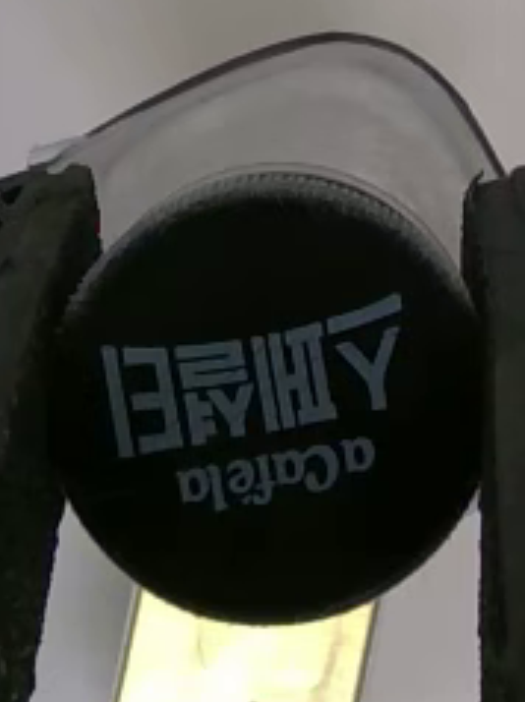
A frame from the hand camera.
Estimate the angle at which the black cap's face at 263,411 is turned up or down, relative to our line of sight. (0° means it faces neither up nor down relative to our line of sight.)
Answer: Down by 20 deg
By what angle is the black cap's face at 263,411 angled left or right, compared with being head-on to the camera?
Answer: Left by 4 deg
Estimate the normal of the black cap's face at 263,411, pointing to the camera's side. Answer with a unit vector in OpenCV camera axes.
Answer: x=-0.06, y=0.30, z=-0.95
